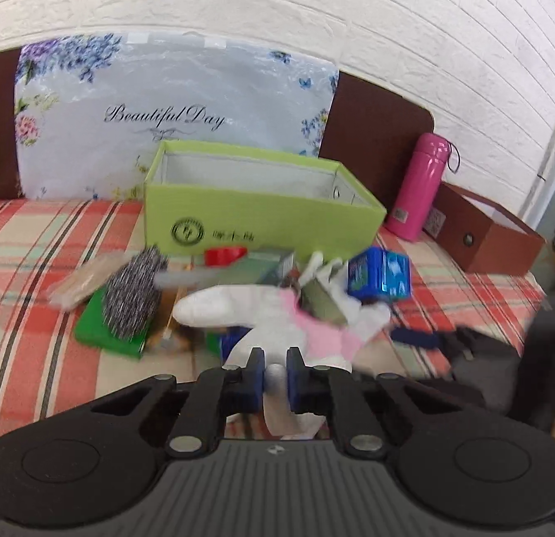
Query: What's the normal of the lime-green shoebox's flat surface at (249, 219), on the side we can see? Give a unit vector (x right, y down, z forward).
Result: (0.20, 0.65, -0.73)
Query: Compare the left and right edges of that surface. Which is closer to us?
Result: Left.
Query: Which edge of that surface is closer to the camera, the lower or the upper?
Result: Upper.
